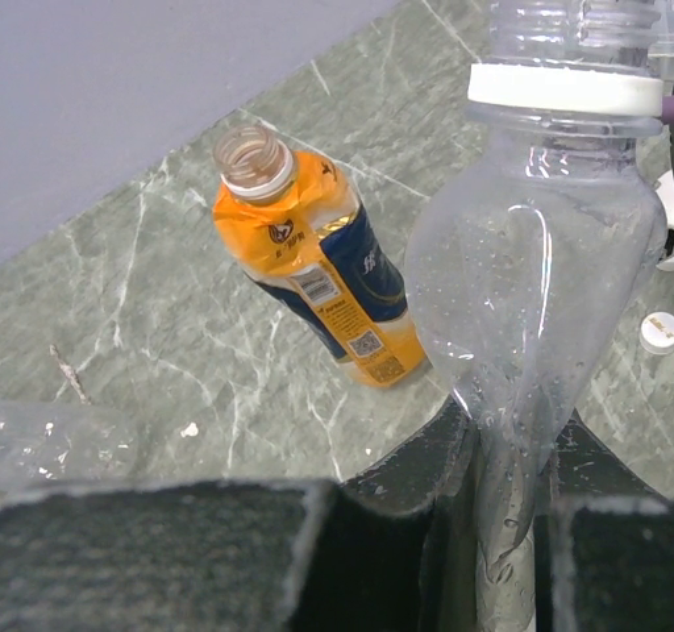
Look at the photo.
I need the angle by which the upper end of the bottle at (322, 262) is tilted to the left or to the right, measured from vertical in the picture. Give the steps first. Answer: Ends: upper (234, 129); lower (400, 379)
Result: 33 degrees to the left
